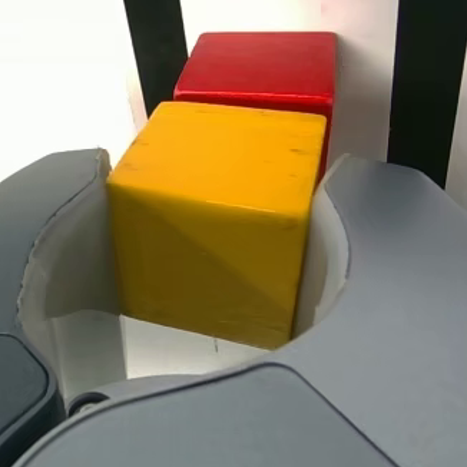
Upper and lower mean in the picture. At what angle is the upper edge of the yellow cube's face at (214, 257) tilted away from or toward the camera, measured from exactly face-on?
39° toward

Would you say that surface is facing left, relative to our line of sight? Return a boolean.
True

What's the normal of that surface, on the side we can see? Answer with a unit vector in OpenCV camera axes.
x=-0.21, y=0.58, z=-0.79

